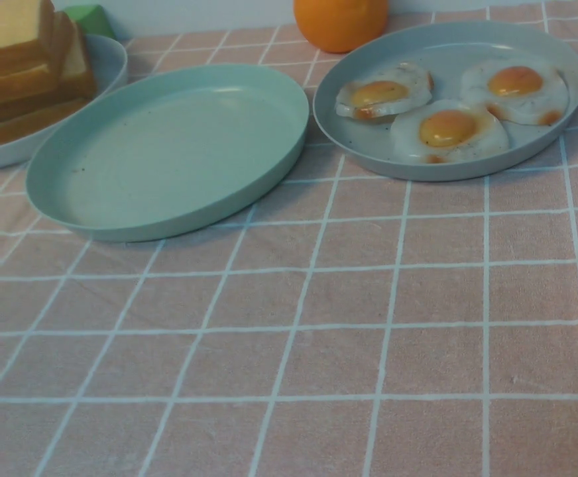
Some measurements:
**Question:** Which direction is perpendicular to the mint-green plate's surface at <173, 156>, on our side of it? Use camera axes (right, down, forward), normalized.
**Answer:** x=-0.28, y=-0.71, z=-0.65

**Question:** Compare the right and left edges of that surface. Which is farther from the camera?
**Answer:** left

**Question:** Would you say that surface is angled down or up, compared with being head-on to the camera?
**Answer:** up

